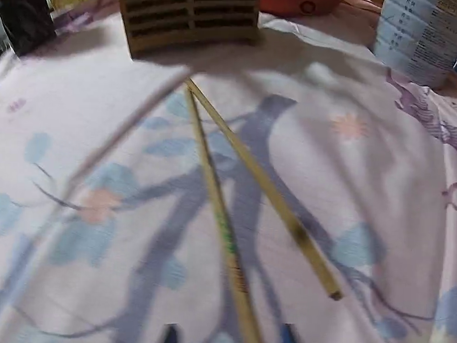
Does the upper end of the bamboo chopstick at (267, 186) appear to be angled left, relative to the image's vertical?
Yes.
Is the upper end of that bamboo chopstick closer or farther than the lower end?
Farther.
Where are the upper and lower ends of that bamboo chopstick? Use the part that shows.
(186, 80) and (338, 299)
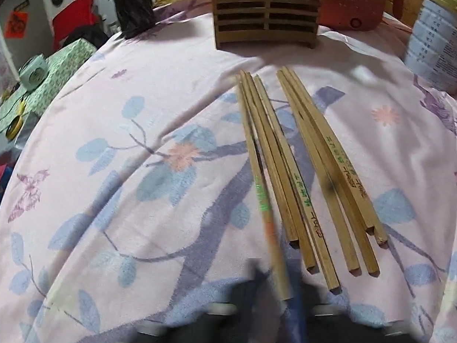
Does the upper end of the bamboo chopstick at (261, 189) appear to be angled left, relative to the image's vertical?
Yes.
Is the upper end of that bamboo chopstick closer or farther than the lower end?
Farther.
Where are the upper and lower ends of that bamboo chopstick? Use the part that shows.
(238, 79) and (286, 299)
